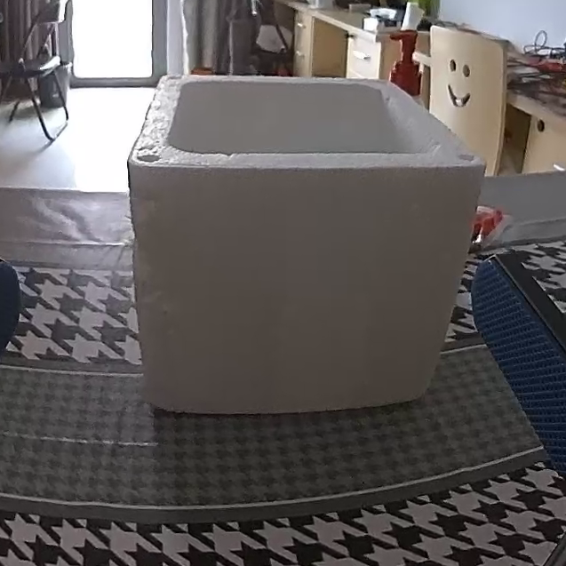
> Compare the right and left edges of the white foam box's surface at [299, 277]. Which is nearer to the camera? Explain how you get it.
Normal (right, down, forward): [0.11, 0.57, -0.81]
Result: left
